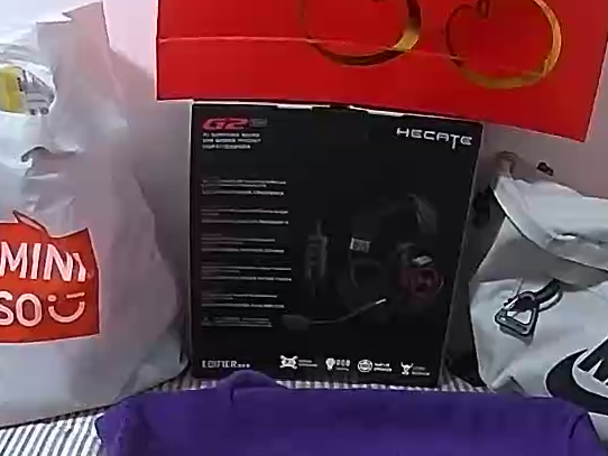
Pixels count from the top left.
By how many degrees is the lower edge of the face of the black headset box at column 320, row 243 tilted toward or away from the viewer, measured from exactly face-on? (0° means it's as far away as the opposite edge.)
Away from the viewer by 18°
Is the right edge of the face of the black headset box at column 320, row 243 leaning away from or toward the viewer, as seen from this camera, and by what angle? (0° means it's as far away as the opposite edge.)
Away from the viewer by 2°
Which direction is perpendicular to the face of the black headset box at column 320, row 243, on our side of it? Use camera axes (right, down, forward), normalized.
x=0.02, y=0.28, z=-0.96
